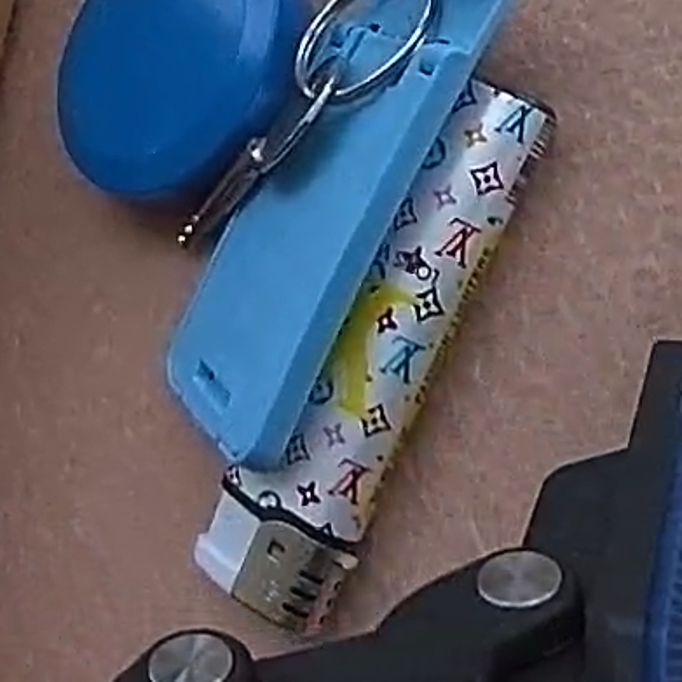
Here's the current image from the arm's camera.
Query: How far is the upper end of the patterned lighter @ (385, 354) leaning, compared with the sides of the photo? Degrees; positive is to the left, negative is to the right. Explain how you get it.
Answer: Ends: upper (521, 94); lower (262, 617)
Result: -26
